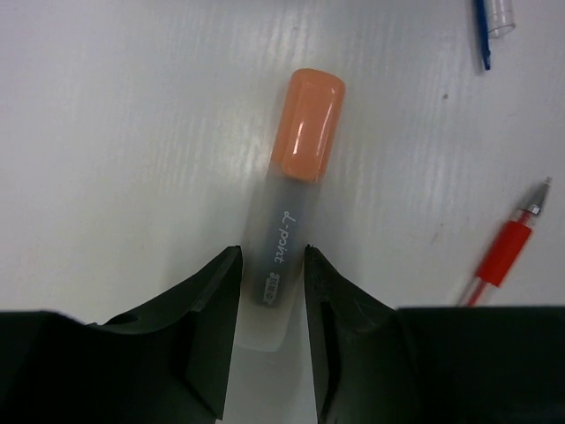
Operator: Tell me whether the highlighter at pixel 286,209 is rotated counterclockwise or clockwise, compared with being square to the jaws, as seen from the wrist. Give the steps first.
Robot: Ends: upper 317,70; lower 255,348
Axis, lower to upper (right, down, forward): (0.22, -0.96, -0.16)
Fingers: (0.00, -0.76, 0.65)
Result: CW
